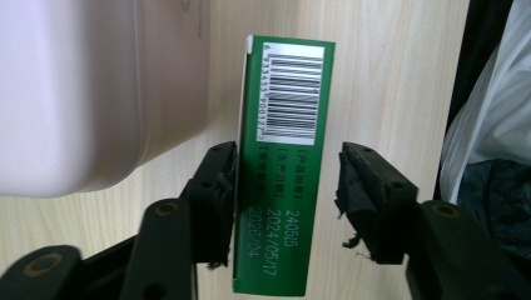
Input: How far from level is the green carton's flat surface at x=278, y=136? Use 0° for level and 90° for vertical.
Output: 1°
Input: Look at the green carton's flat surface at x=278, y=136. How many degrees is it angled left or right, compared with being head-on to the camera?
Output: 0°
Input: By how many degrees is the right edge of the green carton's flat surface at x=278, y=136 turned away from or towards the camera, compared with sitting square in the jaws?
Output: towards by 3°
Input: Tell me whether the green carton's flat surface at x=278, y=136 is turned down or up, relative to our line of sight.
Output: down
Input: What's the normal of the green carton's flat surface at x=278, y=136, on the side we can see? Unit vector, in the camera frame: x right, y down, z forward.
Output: x=-0.05, y=0.20, z=-0.98
